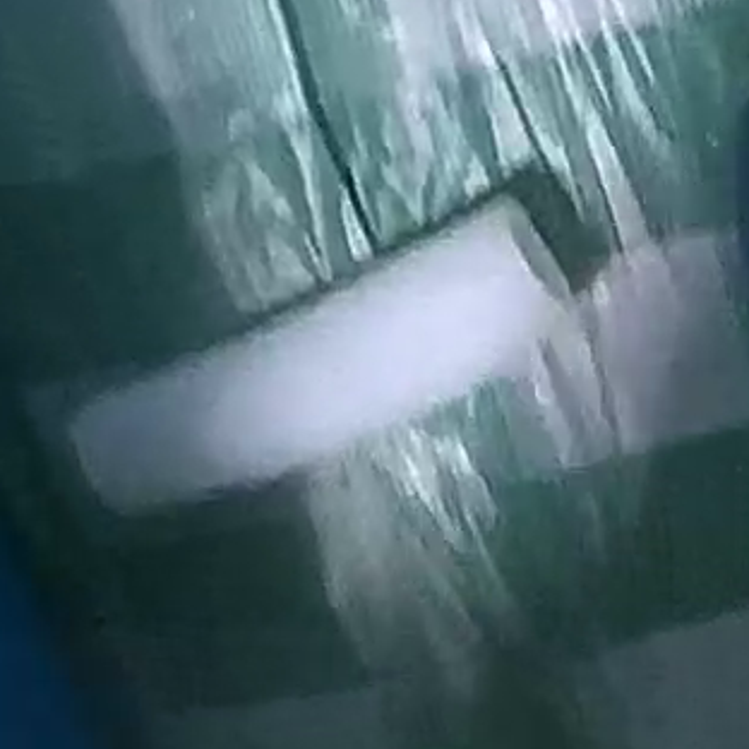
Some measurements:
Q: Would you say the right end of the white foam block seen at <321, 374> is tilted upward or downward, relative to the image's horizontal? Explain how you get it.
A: Ends: right <551, 258>; left <86, 478>
Result: upward
